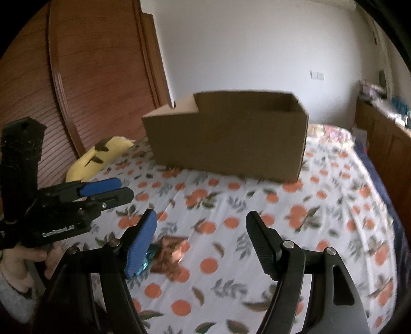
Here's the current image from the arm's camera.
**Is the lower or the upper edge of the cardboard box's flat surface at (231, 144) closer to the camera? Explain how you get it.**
Normal (right, down, forward): x=-0.39, y=0.59, z=-0.71
Result: upper

